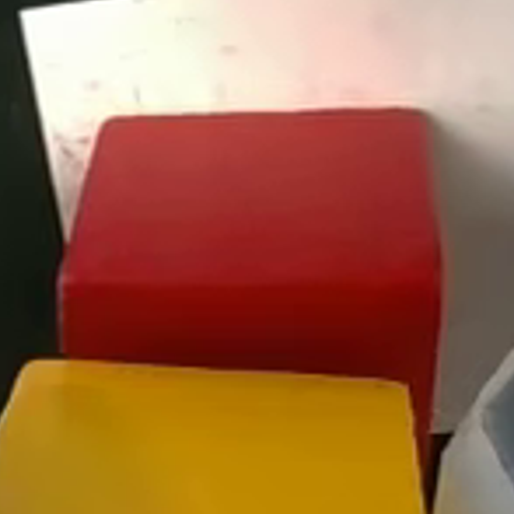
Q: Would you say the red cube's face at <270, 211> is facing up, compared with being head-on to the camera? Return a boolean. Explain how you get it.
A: Normal (right, down, forward): [-0.01, -0.86, -0.51]
Result: true
